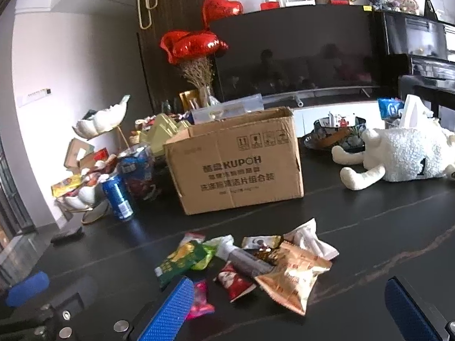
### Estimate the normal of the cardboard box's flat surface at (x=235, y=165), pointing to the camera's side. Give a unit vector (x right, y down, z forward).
x=-0.17, y=0.41, z=-0.90

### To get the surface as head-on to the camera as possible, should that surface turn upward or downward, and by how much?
turn it up by 23°

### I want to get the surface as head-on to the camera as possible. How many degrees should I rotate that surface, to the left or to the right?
turn it right by 9°

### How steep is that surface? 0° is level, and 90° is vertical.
89°

